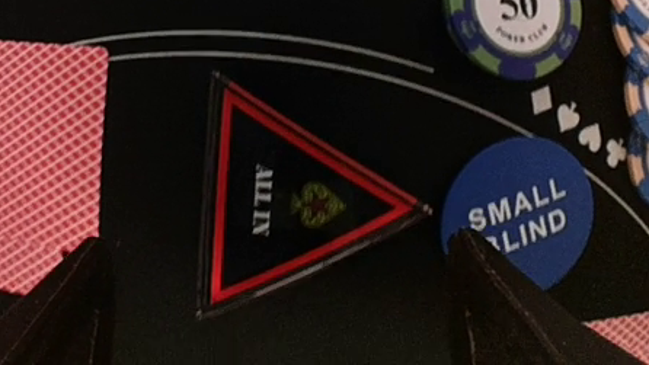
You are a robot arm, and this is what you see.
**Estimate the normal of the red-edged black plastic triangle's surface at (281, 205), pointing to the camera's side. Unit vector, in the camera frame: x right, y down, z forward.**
[0.03, 0.11, -0.99]

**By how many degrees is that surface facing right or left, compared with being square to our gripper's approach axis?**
4 degrees left.

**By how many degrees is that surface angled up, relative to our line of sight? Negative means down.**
-9

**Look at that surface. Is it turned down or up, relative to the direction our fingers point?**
Up.

